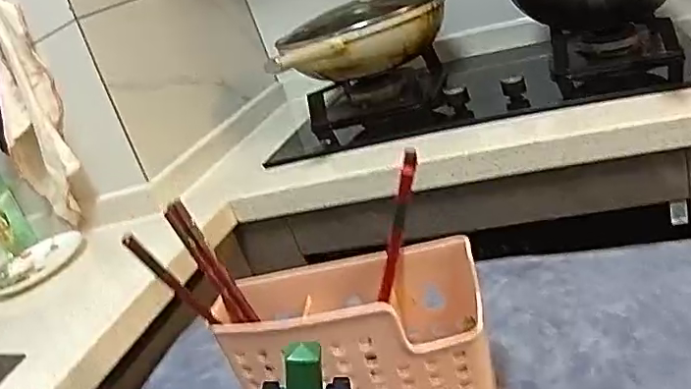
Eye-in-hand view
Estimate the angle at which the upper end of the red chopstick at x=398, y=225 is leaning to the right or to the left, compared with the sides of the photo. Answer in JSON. {"direction": "right", "degrees": 10}
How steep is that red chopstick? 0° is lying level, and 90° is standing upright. 65°
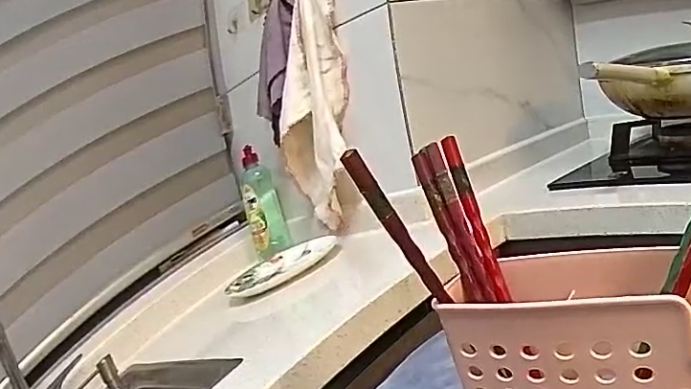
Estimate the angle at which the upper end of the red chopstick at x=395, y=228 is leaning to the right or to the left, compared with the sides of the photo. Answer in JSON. {"direction": "left", "degrees": 34}
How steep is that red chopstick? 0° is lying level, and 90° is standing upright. 70°
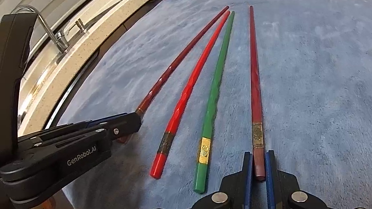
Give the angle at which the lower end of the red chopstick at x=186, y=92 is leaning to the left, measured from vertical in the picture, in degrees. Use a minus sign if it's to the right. 24
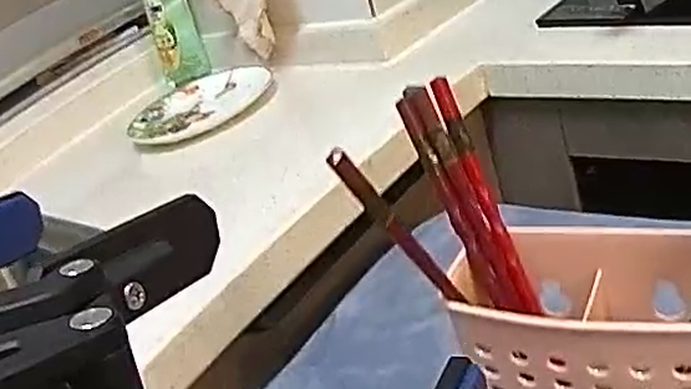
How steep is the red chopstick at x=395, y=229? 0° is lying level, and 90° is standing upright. 69°
